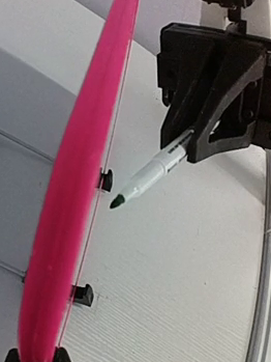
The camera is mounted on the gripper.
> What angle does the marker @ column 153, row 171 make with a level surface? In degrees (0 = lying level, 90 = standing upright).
7°
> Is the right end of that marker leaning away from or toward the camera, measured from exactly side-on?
away from the camera
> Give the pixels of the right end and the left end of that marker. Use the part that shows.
column 194, row 133 and column 111, row 209
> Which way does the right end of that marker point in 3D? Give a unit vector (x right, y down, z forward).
(0.57, -0.49, 0.66)
